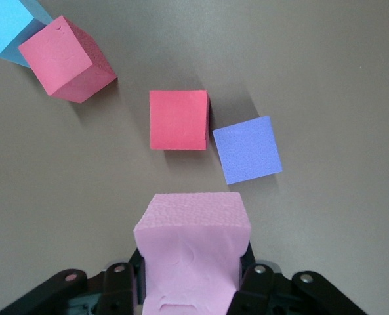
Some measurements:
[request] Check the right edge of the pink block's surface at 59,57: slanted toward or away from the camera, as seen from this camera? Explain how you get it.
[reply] Normal (right, down, forward): x=-0.11, y=0.09, z=-0.99
Result: toward the camera
